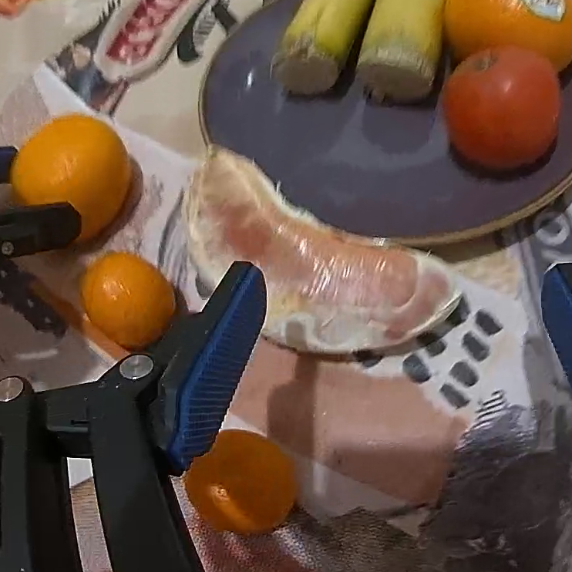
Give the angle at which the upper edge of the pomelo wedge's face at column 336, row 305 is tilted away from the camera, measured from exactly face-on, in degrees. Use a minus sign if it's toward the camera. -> 0
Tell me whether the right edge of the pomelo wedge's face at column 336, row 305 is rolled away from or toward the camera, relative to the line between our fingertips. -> Toward.
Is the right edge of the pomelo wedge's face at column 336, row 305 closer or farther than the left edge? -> Closer.
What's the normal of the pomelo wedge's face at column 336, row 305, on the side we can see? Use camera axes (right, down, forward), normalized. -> [-0.37, -0.05, -0.93]
